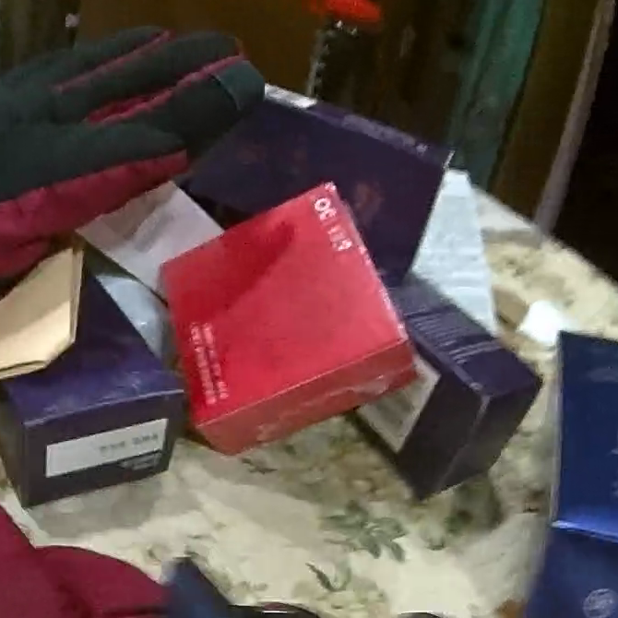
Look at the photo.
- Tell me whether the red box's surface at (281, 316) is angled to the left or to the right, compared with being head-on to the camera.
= to the left
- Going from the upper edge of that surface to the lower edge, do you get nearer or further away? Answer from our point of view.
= nearer
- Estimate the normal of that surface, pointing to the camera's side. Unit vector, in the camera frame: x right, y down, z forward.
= [-0.30, -0.53, -0.79]
